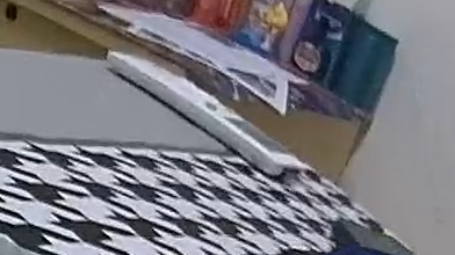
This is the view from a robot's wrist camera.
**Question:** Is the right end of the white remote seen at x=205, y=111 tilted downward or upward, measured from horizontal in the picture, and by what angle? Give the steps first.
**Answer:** Ends: right x=297, y=177; left x=109, y=52
Result: 34 degrees down.

